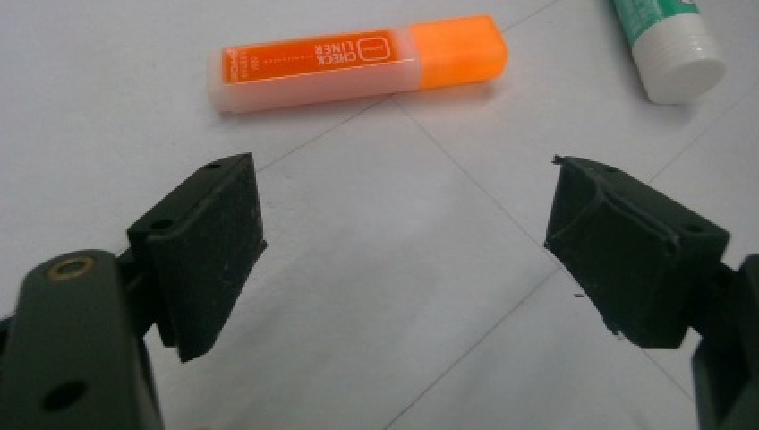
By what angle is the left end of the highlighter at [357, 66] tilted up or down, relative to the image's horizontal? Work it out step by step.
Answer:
Ends: left [206, 86]; right [507, 46]
Result: Down by 7°.
